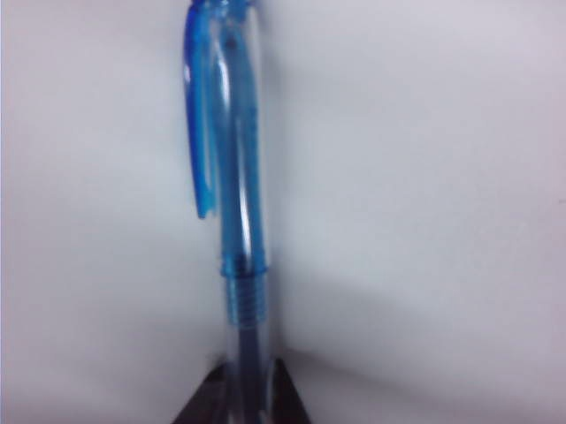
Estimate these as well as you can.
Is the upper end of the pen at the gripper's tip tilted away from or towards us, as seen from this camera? towards us
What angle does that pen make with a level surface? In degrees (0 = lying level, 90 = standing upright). 4 degrees
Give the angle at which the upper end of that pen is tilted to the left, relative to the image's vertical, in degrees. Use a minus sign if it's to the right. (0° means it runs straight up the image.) 6
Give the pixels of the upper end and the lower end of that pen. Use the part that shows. (209, 0) and (257, 423)
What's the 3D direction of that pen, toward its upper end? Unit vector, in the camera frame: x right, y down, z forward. [-0.08, -0.96, -0.25]
